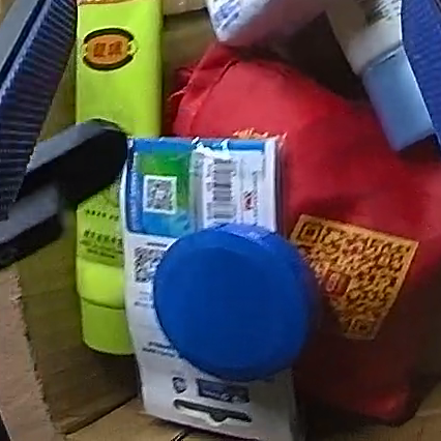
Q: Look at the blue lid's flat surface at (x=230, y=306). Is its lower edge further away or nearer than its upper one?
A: further away
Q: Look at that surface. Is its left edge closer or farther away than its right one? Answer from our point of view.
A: farther away
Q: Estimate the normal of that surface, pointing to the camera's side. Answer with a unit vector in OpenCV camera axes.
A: x=-0.48, y=0.14, z=-0.86
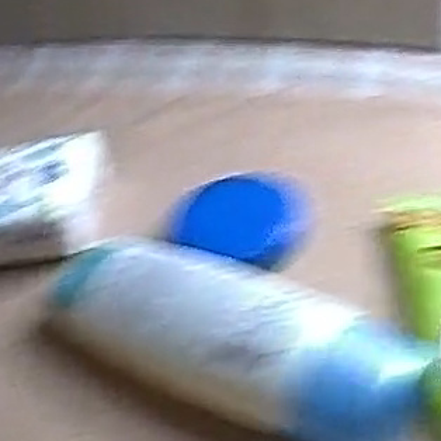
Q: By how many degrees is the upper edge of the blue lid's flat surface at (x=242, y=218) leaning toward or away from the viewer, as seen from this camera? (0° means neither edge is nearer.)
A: away by 45 degrees
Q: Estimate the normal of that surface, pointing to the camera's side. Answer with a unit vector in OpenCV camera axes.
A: x=-0.24, y=-0.69, z=-0.68
